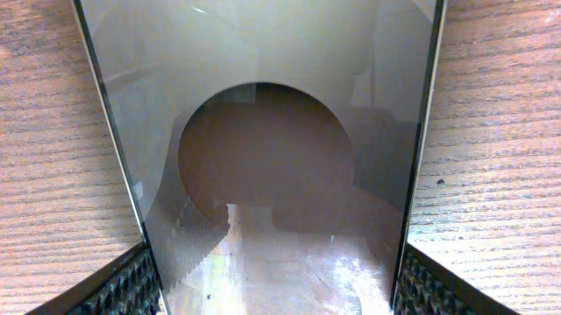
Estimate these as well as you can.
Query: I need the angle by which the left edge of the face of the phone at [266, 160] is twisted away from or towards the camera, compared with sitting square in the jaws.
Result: away from the camera by 2°
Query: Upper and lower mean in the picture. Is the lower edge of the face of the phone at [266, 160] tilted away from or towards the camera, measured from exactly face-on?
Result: away from the camera
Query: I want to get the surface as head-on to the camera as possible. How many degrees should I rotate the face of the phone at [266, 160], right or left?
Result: turn it right by 6°
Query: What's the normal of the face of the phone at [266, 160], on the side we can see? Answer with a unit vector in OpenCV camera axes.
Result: (-0.05, 0.39, -0.92)
